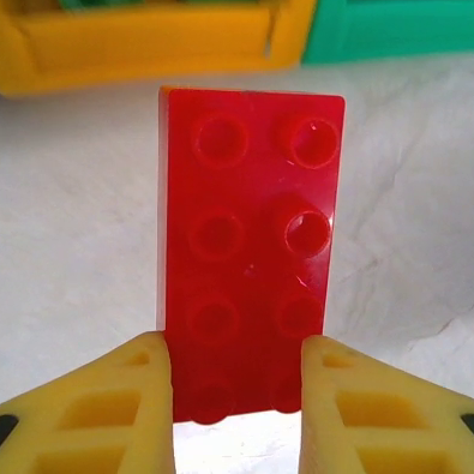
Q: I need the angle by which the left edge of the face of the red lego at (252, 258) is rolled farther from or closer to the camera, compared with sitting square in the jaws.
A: 11 degrees closer.
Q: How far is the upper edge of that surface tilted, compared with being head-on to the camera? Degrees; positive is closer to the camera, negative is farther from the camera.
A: 17
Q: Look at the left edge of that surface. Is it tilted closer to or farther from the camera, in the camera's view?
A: Closer.
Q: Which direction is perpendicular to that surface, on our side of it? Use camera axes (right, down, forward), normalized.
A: (0.19, 0.24, -0.95)
